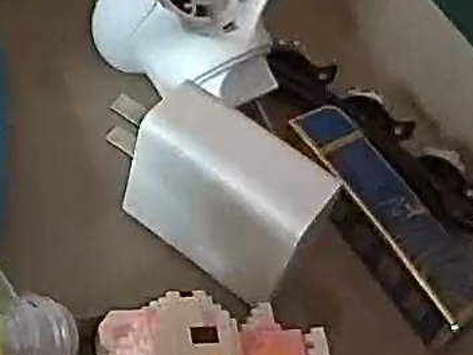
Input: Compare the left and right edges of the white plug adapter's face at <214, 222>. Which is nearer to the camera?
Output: right
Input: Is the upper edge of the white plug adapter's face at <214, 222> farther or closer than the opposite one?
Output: closer
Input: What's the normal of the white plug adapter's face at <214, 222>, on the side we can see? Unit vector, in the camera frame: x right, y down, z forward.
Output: (-0.54, 0.49, -0.68)
